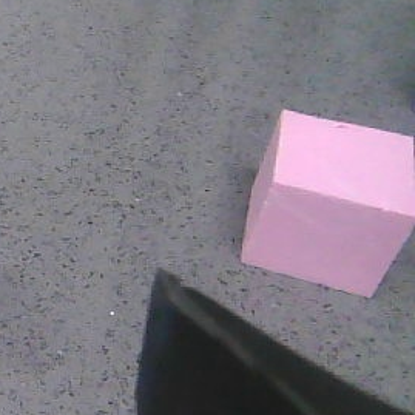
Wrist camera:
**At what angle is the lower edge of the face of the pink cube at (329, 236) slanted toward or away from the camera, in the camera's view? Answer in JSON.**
{"direction": "away", "degrees": 44}

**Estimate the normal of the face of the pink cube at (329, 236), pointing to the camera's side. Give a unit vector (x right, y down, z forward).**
[-0.15, 0.67, -0.73]

